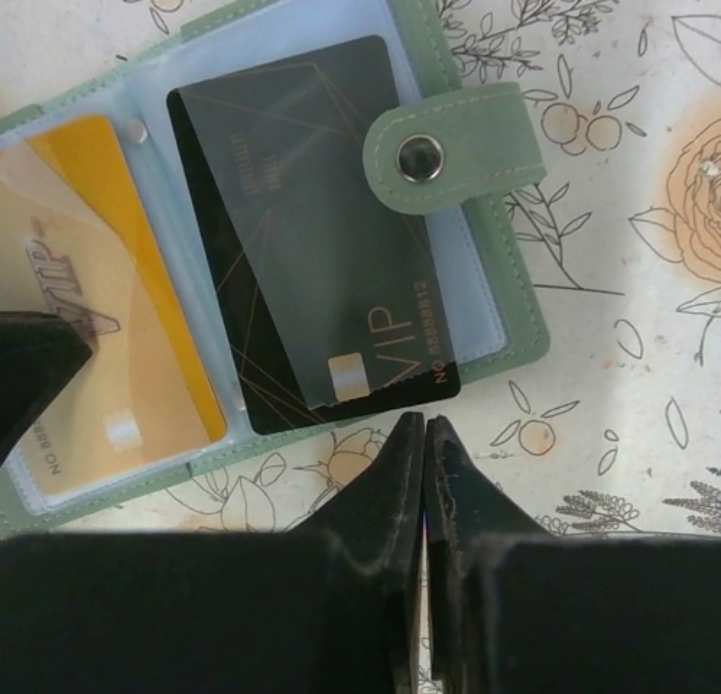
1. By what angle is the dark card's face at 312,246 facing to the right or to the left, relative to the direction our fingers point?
Left by 5°.
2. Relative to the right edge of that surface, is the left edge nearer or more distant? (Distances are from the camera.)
More distant.
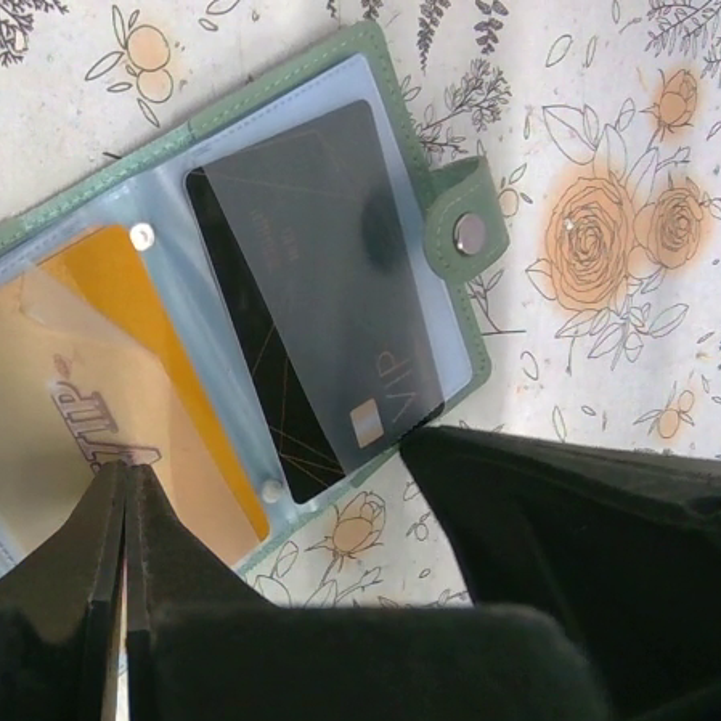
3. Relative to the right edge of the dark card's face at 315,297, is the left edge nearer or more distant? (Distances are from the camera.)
Nearer.
